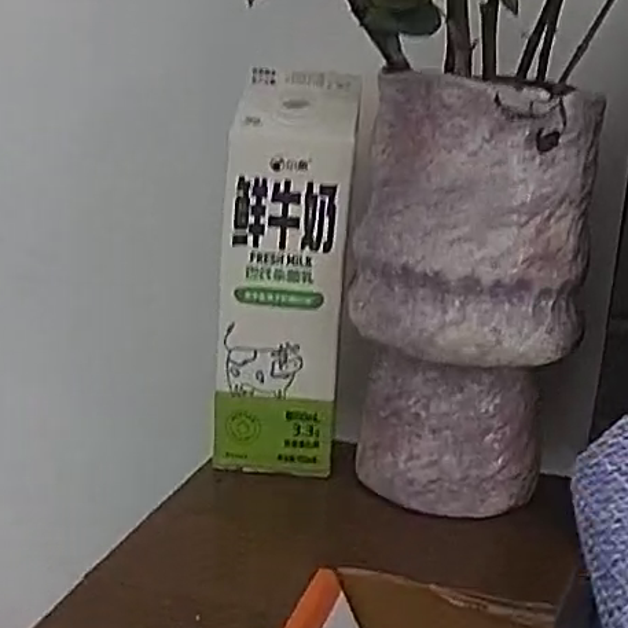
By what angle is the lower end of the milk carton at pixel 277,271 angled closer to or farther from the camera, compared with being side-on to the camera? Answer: Farther by 11°.
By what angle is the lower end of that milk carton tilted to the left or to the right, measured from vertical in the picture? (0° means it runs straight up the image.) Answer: Left by 4°.
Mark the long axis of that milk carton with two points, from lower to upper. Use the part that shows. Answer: 268,475 and 294,68
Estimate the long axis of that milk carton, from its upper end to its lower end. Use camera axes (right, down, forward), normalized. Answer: (-0.06, 0.97, 0.23)
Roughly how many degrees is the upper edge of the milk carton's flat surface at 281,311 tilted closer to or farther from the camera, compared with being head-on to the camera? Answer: Closer by 13°.
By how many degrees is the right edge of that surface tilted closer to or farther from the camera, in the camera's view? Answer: Closer by 7°.
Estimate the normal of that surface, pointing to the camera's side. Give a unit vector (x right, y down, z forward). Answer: (-0.08, 0.23, -0.97)
